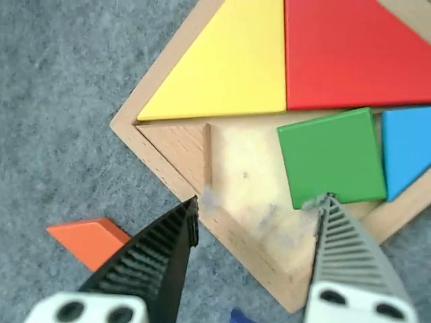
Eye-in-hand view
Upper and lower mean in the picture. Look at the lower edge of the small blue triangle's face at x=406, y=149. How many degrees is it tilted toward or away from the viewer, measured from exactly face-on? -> away by 5 degrees
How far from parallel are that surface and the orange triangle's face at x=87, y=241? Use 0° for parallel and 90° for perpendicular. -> 1 degree
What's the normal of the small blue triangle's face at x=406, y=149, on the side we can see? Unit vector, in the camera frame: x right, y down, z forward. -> [-0.29, 0.11, -0.95]
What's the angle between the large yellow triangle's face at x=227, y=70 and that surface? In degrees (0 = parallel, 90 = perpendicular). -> 1 degree
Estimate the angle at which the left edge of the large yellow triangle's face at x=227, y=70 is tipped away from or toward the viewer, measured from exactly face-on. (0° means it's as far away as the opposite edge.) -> away by 15 degrees
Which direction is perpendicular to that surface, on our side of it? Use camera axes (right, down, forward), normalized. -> [-0.29, 0.09, -0.95]
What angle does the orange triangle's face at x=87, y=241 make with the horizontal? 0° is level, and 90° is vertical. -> 0 degrees
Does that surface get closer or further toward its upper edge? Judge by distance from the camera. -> closer
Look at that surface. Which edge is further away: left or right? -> left
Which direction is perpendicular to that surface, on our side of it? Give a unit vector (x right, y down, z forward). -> [-0.31, 0.10, -0.95]
